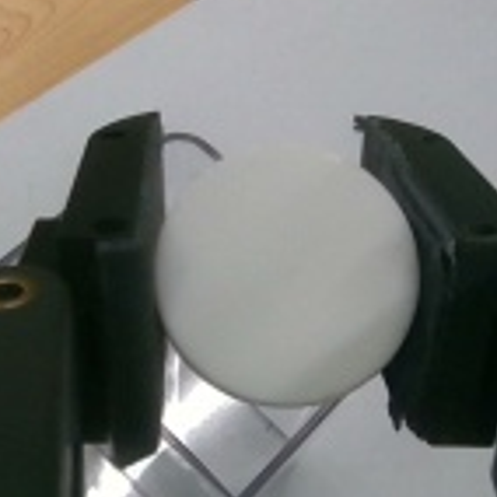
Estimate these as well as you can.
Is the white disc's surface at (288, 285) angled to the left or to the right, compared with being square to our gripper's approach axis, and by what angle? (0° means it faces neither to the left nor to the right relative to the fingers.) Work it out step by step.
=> Normal (right, down, forward): x=0.04, y=-0.22, z=-0.97
Fingers: x=-0.05, y=-0.30, z=0.95
Result: 1 degree to the left.
